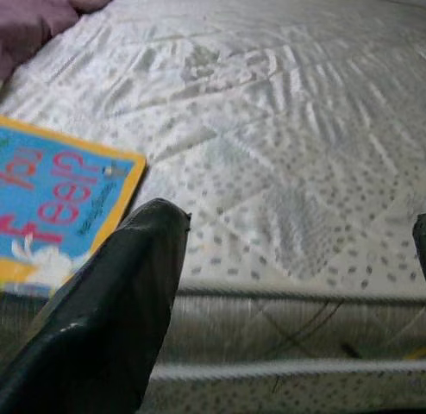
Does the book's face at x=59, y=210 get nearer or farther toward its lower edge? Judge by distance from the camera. Nearer.
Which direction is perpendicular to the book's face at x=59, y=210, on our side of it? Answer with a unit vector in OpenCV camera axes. [0.22, -0.71, -0.67]
